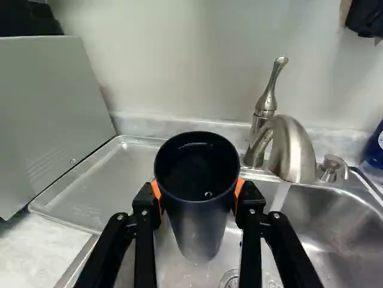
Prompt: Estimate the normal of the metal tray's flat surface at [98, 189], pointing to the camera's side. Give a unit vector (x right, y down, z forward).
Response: (-0.06, -0.85, -0.52)

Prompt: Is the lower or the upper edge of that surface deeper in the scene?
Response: Upper

